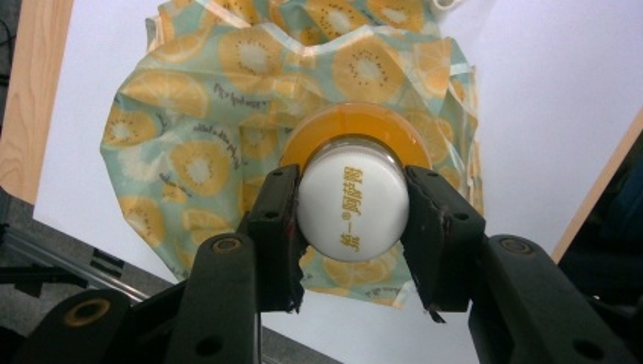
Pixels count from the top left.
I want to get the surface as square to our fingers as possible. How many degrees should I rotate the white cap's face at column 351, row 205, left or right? turn it right by 5 degrees
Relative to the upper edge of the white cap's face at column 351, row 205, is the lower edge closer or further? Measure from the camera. further
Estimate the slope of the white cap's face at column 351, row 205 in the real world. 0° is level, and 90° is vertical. 3 degrees
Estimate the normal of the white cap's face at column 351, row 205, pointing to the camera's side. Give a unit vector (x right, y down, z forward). x=-0.08, y=0.21, z=-0.97
